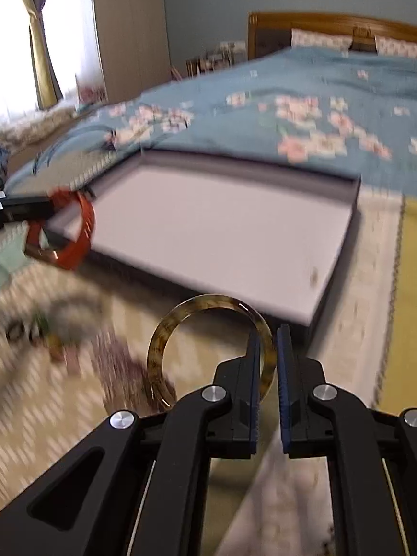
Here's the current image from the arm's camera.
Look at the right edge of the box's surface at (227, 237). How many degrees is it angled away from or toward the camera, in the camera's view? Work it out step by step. Normal (right, down, forward): (-0.16, -0.66, -0.74)
Result: 9° toward the camera.
